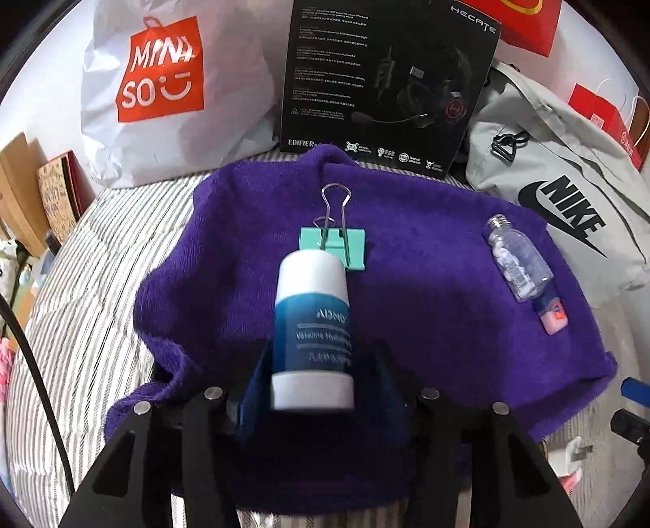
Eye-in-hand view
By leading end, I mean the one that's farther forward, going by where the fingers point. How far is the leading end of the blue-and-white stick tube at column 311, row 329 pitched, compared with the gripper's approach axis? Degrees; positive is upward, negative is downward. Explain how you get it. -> Ends: upper column 313, row 244; lower column 310, row 414
Axis, lower to upper (right, down, forward): [-0.01, -0.79, 0.62]
Fingers: [-0.02, -0.19, 0.98]
Result: 41
